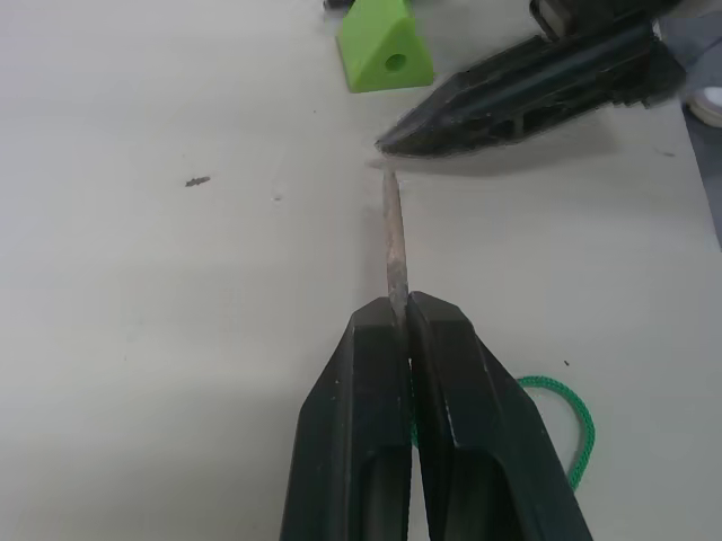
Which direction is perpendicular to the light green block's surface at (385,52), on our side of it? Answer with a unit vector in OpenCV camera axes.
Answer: x=0.03, y=0.80, z=-0.60
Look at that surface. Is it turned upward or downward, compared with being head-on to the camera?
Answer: down
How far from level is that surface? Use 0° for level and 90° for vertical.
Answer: 78 degrees
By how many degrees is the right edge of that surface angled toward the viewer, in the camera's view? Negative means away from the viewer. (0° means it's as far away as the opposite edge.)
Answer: -4
